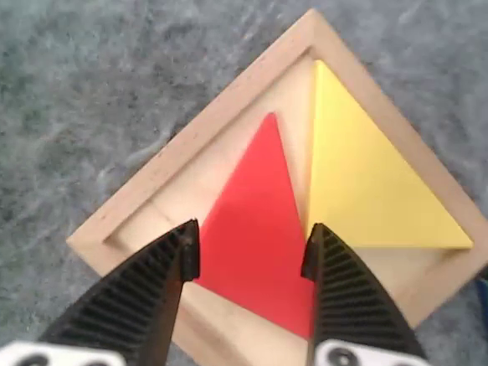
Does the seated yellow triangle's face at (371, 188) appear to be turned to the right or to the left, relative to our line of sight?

right

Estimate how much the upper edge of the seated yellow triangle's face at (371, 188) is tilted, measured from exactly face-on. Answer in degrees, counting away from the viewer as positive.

-11

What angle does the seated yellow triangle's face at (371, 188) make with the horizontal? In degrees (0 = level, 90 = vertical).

1°

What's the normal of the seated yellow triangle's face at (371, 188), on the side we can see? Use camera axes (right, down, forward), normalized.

[0.12, 0.17, -0.98]

